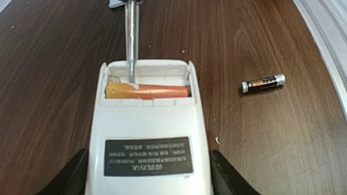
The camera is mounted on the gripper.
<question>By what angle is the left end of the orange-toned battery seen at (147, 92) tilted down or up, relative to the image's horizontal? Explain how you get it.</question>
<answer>Ends: left (106, 91); right (188, 92)
Result: 1 deg up</answer>
